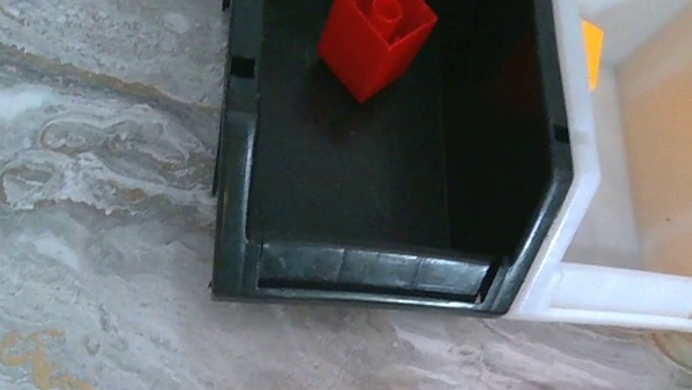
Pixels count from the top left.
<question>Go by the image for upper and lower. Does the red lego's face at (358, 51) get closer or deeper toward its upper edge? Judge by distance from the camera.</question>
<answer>closer</answer>
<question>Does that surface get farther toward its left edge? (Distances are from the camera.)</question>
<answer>yes</answer>
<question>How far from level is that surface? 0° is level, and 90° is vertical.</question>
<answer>89°</answer>
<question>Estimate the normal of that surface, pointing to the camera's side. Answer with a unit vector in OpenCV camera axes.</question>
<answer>x=-0.65, y=0.59, z=-0.47</answer>
